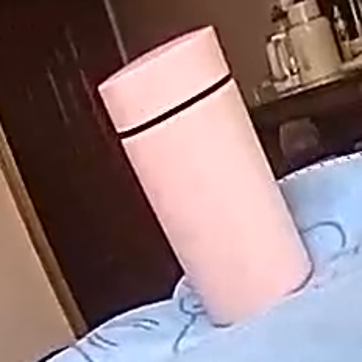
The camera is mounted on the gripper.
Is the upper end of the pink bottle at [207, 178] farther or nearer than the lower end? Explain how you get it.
Ends: upper [153, 49]; lower [267, 308]
Axis, lower to upper (right, down, forward): [-0.45, -0.87, -0.21]
Result: nearer

